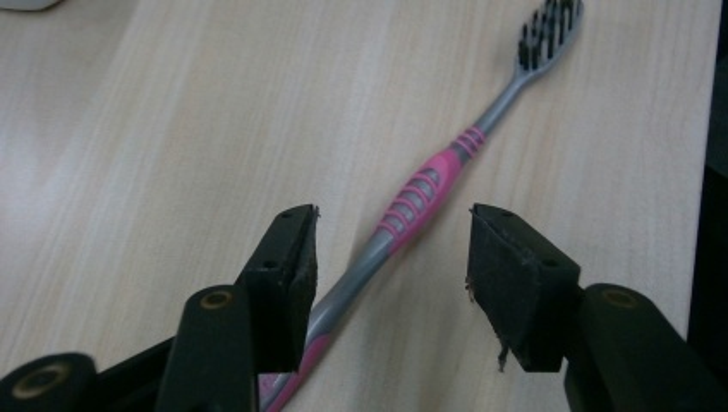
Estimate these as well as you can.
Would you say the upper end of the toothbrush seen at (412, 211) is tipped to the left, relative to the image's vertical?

No

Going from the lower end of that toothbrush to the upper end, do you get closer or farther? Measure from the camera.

Farther

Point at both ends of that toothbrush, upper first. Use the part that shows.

(579, 0) and (258, 404)

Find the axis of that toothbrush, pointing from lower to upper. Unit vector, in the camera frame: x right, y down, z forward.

(0.63, -0.77, 0.08)

